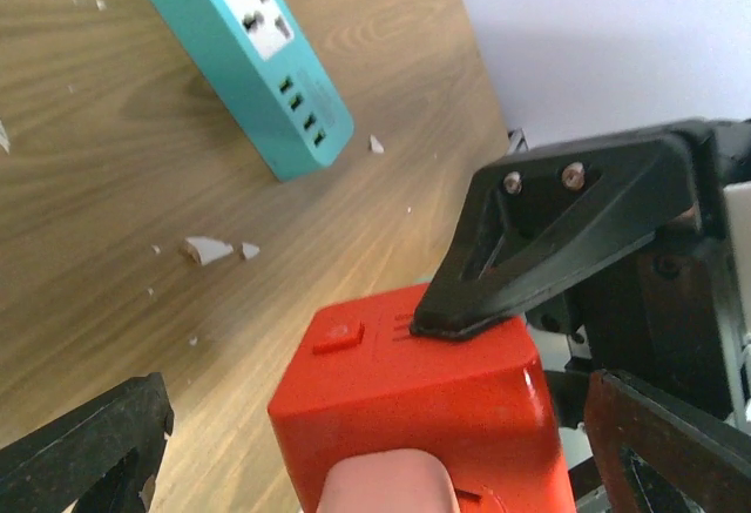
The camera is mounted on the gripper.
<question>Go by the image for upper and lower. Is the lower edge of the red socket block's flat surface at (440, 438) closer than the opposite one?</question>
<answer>no</answer>
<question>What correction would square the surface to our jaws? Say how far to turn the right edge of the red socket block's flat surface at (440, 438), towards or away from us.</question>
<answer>turn it 5 degrees away from us</answer>
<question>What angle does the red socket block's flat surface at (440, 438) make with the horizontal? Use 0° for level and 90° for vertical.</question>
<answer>65 degrees</answer>
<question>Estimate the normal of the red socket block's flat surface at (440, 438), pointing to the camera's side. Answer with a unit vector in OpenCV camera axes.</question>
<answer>(-0.09, 0.27, -0.96)</answer>
